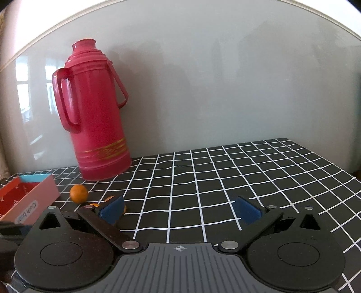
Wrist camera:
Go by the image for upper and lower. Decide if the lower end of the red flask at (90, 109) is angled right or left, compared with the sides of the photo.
right
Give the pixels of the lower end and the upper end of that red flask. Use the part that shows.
(111, 177) and (79, 40)
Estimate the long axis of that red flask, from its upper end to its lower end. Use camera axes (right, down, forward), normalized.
[0.16, 0.93, 0.32]
